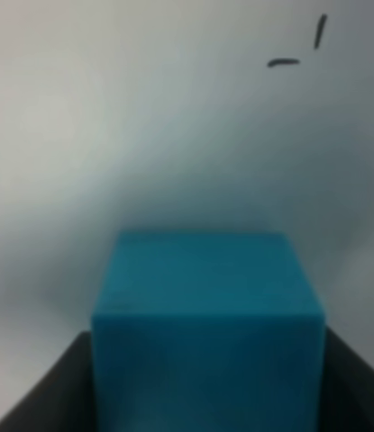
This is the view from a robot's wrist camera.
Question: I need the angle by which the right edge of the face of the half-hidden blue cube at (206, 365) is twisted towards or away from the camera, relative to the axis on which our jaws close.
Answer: away by 2°

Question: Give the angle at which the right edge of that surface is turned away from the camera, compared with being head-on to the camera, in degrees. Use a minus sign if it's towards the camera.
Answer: 7

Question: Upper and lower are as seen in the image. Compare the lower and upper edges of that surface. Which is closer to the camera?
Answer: upper

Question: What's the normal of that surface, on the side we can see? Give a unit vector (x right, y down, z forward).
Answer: x=0.08, y=0.23, z=-0.97

